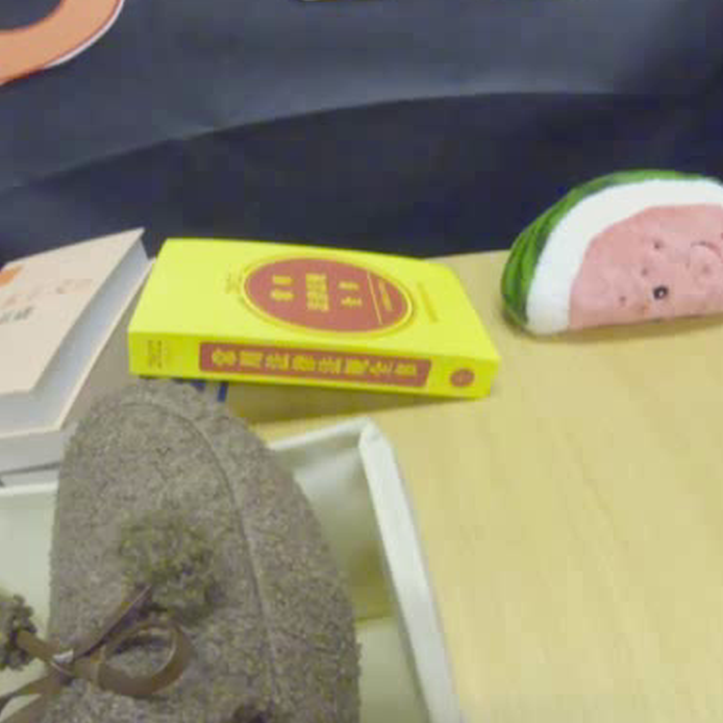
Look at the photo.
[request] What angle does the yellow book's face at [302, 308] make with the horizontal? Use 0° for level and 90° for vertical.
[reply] 20 degrees
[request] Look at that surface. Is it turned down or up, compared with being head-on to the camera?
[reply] up
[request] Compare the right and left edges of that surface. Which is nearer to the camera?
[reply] the left edge
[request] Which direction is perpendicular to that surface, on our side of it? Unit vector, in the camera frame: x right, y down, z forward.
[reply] x=0.20, y=-0.79, z=-0.58
